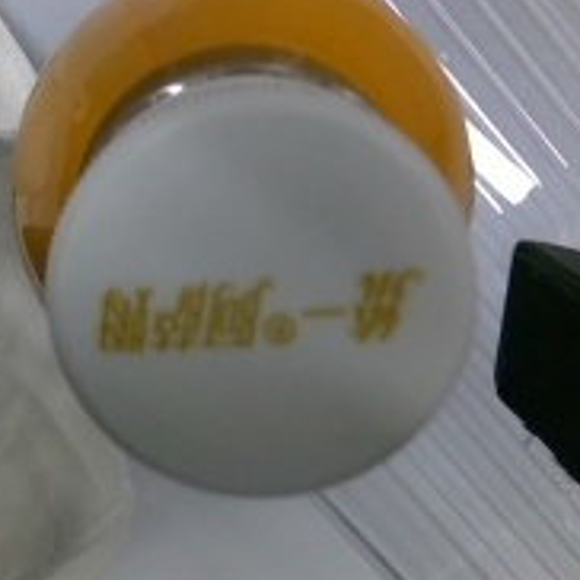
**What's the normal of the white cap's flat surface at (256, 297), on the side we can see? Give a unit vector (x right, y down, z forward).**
x=0.09, y=0.30, z=-0.95

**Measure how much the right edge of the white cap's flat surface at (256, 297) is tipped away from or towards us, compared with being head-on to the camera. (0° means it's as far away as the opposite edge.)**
3° away.

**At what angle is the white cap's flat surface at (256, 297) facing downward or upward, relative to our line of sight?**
18° down.

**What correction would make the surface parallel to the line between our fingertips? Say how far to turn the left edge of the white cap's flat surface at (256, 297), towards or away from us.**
Turn it 5° towards us.

